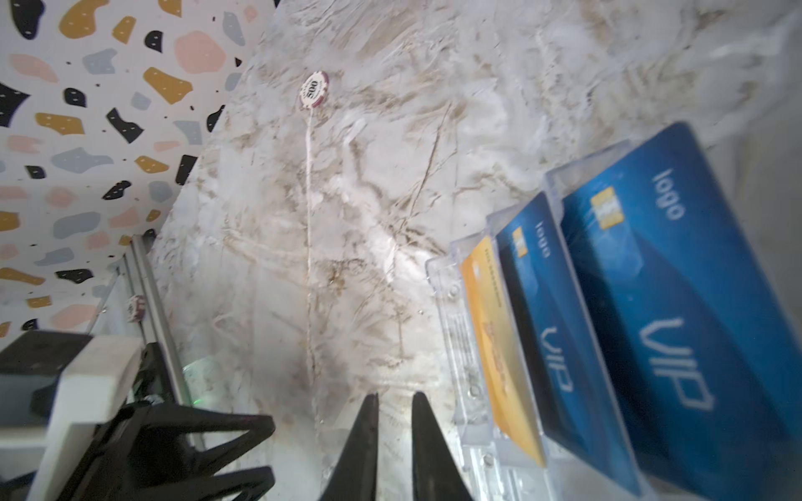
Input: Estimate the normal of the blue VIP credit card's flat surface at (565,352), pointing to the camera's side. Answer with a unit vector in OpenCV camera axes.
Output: [-0.98, 0.13, -0.12]
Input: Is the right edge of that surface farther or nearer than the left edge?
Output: nearer
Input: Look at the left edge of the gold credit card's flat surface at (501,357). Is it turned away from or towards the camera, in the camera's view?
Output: away from the camera
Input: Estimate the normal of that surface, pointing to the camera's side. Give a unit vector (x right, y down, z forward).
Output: [-0.99, 0.15, -0.08]
